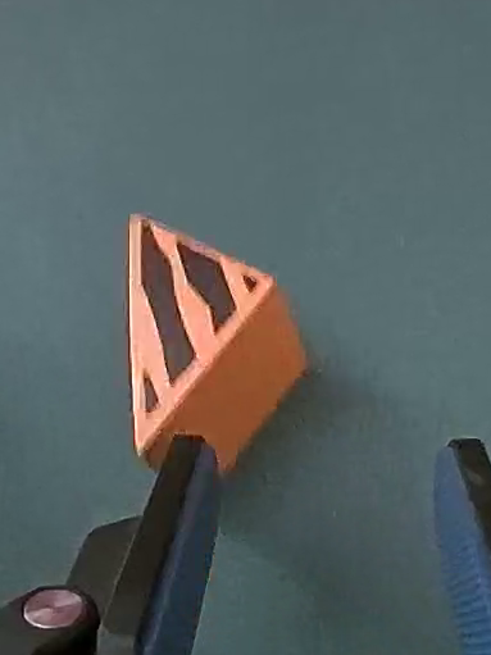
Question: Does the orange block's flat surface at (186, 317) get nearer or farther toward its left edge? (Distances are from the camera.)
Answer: Farther.

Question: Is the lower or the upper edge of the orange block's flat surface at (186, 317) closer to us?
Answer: The lower edge.

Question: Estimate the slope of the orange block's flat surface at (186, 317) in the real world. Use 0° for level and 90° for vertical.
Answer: 5°.

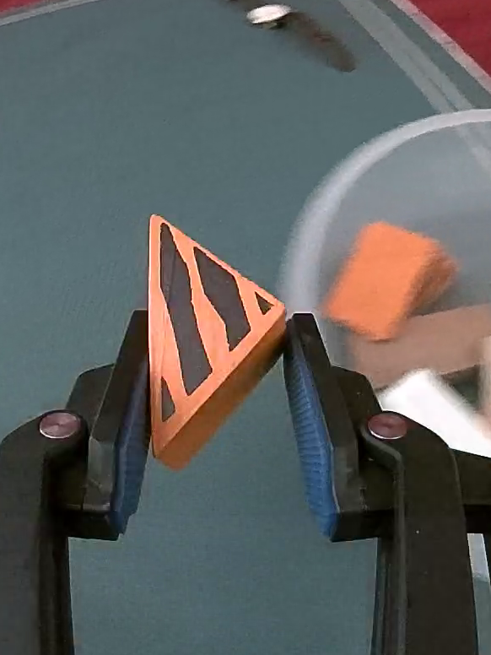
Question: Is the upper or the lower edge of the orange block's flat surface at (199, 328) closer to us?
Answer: The lower edge.

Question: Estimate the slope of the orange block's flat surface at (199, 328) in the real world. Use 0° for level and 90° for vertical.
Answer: 5°.

